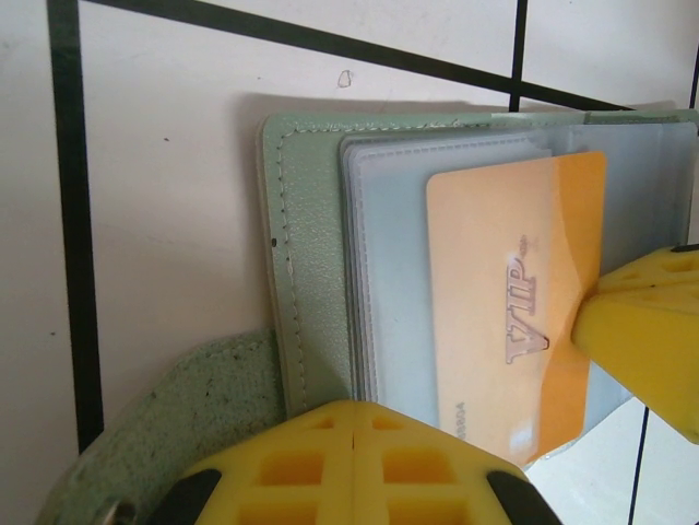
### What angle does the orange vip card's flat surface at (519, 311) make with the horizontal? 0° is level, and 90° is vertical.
2°

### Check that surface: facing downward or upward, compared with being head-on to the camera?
down

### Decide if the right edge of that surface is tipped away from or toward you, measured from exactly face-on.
away

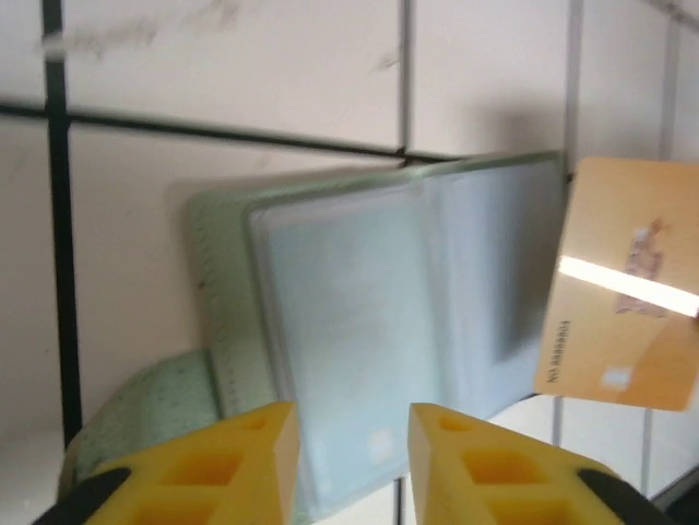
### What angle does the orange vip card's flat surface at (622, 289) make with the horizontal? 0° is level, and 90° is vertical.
44°

